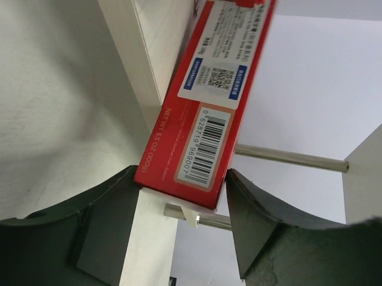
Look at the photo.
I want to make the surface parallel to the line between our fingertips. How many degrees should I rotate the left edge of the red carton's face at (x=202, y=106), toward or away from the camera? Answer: turn it toward the camera by 10°
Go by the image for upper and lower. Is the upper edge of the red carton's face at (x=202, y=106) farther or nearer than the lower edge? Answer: farther
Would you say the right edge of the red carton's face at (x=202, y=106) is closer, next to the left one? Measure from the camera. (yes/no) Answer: yes
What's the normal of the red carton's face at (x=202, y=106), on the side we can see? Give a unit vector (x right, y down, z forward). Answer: x=-0.17, y=-0.31, z=-0.93
